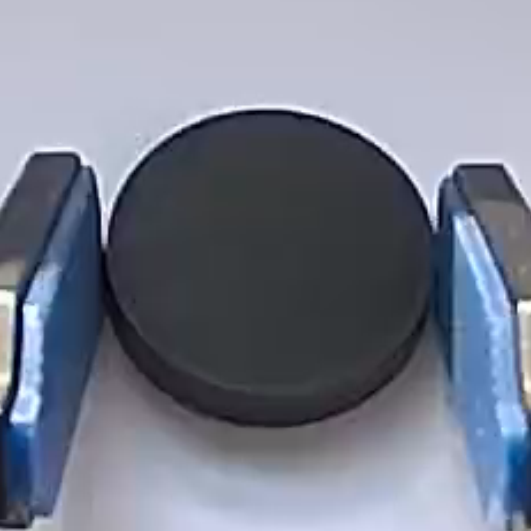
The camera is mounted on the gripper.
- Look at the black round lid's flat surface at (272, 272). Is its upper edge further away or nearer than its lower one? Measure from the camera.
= Further away.
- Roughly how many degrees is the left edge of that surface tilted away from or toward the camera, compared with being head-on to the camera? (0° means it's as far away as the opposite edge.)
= Toward by 1 degree.
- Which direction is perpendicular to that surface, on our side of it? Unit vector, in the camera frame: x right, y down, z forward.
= [0.01, -0.42, -0.91]
